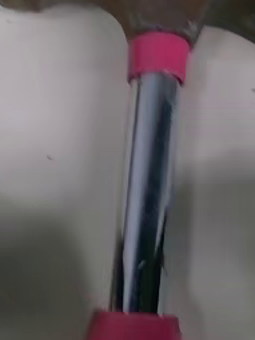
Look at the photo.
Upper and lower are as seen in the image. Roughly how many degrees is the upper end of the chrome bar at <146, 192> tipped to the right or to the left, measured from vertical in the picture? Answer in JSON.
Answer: {"direction": "right", "degrees": 5}
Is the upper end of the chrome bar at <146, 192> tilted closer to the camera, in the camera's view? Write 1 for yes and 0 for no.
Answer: 0
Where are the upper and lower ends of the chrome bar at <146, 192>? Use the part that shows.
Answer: <157, 74> and <135, 312>
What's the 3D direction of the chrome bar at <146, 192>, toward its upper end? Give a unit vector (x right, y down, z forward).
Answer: x=0.10, y=-0.97, z=0.23
